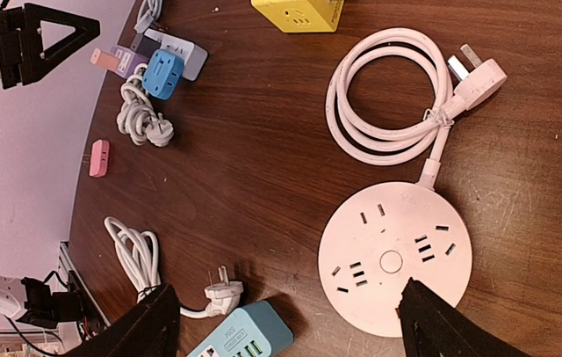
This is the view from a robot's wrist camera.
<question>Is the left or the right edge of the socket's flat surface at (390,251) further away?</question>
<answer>left</answer>
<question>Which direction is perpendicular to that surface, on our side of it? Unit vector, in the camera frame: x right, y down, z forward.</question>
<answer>(-0.56, -0.13, -0.82)</answer>
